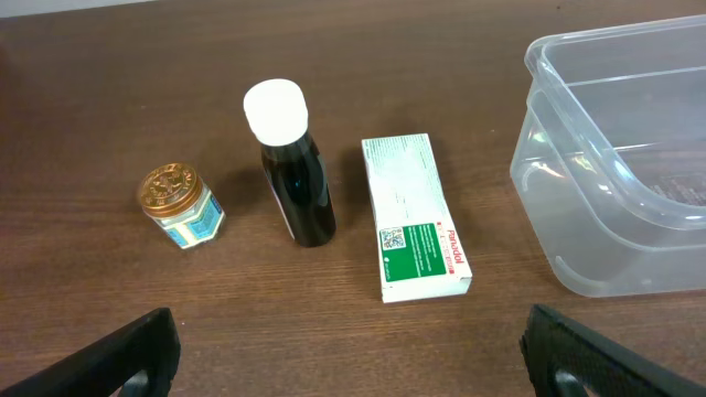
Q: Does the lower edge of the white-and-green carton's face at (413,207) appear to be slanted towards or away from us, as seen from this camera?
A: towards
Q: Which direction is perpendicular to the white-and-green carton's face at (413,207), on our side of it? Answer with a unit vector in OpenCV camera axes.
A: x=-0.10, y=-0.62, z=-0.78
